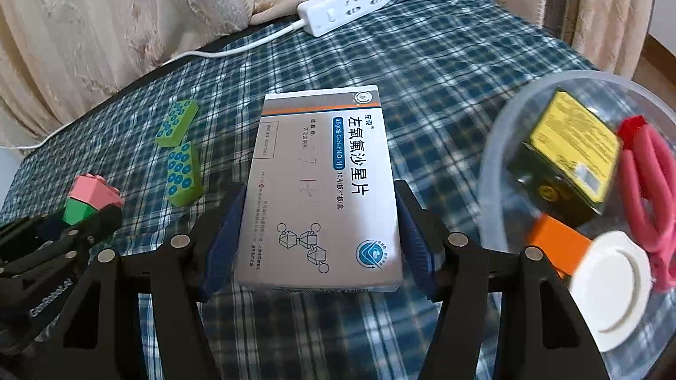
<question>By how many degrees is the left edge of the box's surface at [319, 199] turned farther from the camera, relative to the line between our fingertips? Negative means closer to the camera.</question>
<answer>8</answer>
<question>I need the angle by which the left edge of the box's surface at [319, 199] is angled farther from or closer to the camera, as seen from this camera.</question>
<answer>9° farther from the camera</answer>
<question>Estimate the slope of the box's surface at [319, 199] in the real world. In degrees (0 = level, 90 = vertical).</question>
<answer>10°</answer>
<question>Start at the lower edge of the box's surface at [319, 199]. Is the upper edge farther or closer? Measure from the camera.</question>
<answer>farther</answer>
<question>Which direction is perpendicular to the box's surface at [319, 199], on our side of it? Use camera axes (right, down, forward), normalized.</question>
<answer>x=-0.08, y=-0.43, z=-0.90</answer>
